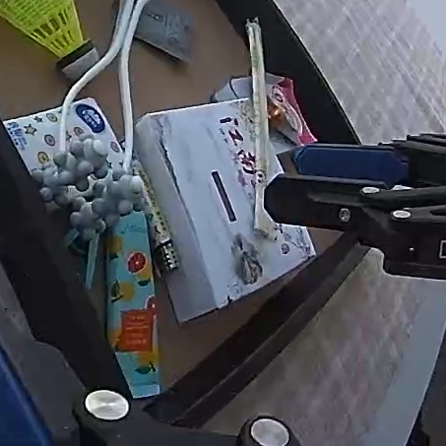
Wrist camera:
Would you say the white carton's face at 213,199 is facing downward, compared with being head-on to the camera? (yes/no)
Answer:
no
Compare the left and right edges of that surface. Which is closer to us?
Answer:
left
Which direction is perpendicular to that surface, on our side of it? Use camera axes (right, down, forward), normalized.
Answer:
(0.68, -0.36, -0.63)
